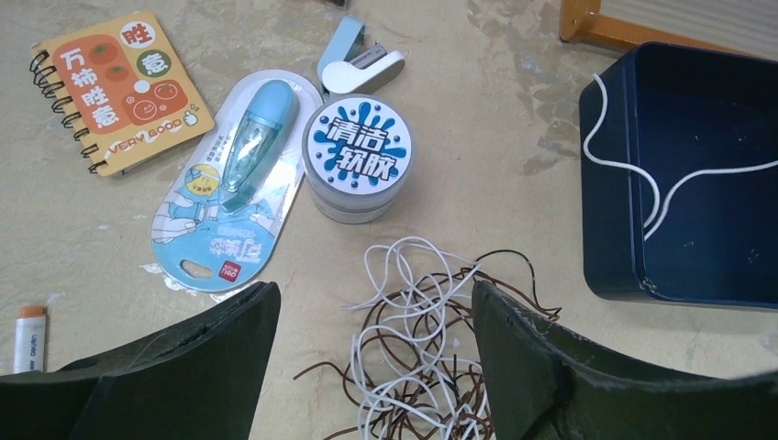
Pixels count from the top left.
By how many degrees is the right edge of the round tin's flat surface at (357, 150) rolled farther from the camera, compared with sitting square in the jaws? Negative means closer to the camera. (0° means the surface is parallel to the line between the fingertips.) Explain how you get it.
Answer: Normal (right, down, forward): (0.12, -0.19, -0.97)
Line between the fingertips: (1.00, 0.01, -0.01)
Result: 7
